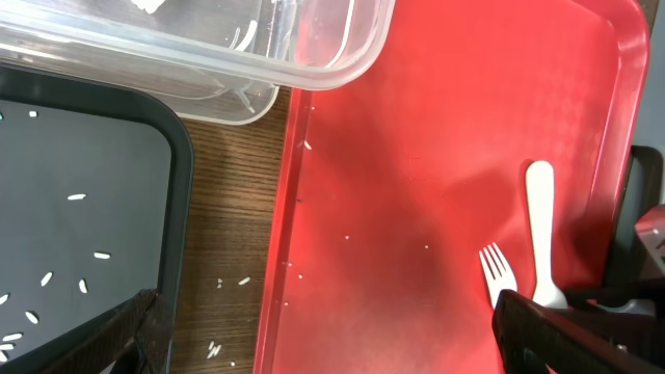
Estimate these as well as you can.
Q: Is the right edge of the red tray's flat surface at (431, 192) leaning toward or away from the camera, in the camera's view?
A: away from the camera
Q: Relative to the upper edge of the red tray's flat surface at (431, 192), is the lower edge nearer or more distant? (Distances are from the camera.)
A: more distant
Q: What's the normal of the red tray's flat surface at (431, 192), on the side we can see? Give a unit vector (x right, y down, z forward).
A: x=0.37, y=0.12, z=-0.92
